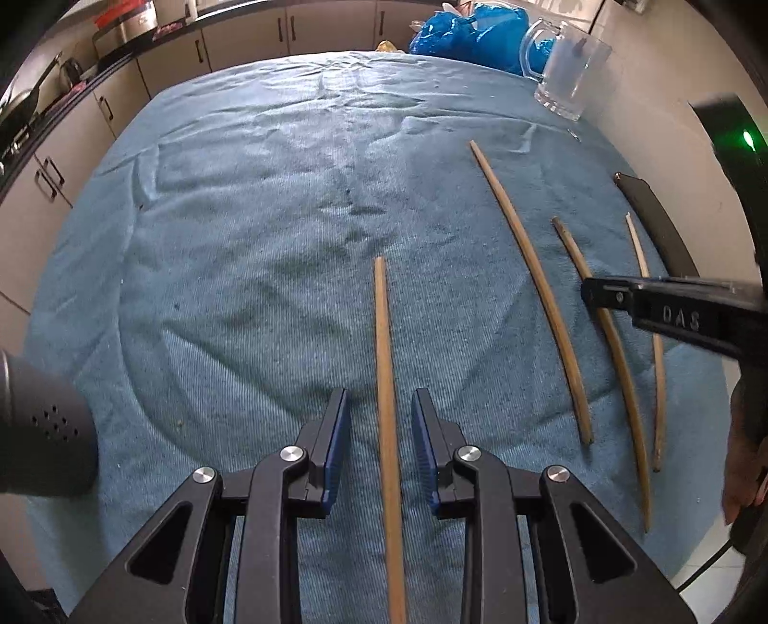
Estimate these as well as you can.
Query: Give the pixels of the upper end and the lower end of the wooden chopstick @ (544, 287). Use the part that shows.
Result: (468, 142) and (587, 444)
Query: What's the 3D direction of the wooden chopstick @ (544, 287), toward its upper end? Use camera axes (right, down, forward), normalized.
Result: [-0.16, -0.90, 0.39]
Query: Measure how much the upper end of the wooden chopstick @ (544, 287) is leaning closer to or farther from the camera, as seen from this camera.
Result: 26 degrees farther
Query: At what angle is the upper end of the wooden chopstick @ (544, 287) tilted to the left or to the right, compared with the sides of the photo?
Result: 21 degrees left
